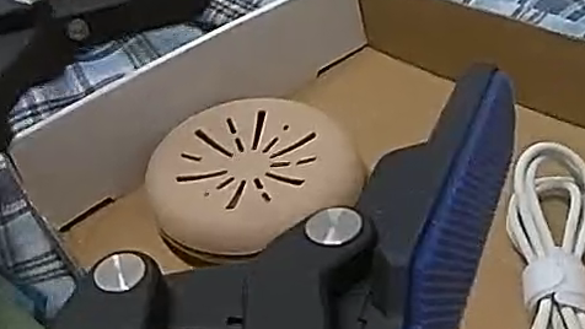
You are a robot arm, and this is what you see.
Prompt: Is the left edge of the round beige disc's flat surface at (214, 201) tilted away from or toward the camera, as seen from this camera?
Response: away

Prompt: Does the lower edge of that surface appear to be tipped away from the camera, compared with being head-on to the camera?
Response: nope

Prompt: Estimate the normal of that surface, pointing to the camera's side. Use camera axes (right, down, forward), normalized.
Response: [-0.22, -0.75, -0.62]

